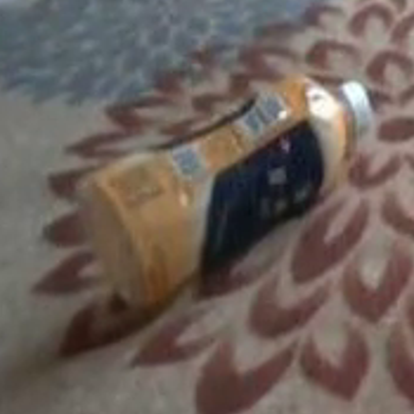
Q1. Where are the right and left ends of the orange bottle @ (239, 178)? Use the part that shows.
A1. (368, 99) and (101, 263)

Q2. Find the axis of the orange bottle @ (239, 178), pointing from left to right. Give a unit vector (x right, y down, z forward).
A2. [0.81, -0.43, 0.40]

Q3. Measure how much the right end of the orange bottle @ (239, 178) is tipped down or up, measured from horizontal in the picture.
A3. 32 degrees up

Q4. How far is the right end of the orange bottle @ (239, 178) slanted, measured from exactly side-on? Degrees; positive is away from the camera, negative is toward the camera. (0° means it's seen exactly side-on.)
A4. 27

